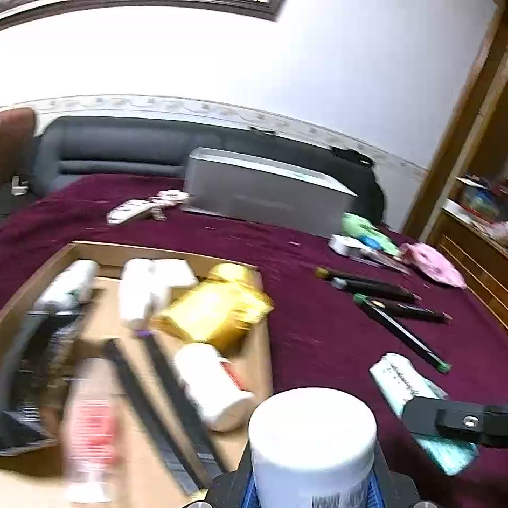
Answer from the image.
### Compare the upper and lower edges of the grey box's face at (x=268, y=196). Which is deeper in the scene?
the lower edge

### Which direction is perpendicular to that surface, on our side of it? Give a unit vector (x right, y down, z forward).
(0.07, 0.45, -0.89)

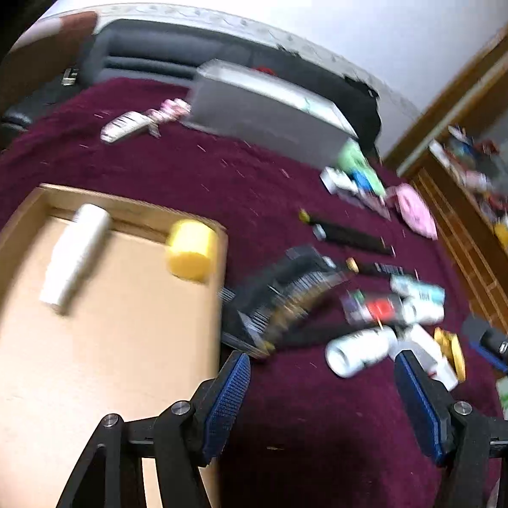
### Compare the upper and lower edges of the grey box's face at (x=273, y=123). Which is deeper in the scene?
the lower edge

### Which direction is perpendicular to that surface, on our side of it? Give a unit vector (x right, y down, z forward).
(-0.01, 0.78, -0.63)

